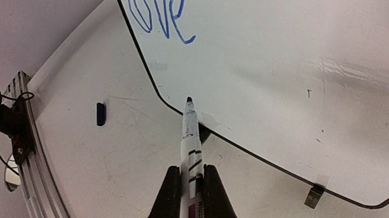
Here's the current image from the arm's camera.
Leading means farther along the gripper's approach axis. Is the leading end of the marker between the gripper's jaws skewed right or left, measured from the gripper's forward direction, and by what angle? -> Left by 2°
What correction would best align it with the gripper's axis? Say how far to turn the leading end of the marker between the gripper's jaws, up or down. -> Turn it up by 1°
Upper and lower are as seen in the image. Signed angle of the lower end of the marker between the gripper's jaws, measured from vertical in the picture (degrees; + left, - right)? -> -2
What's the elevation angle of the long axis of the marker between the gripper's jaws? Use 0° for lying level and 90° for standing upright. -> 25°
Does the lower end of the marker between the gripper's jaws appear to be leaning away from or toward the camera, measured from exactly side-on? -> Toward
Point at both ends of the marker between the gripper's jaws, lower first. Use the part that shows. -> column 193, row 217 and column 189, row 96
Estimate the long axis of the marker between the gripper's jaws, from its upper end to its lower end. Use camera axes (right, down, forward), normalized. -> (0.04, 0.61, -0.79)
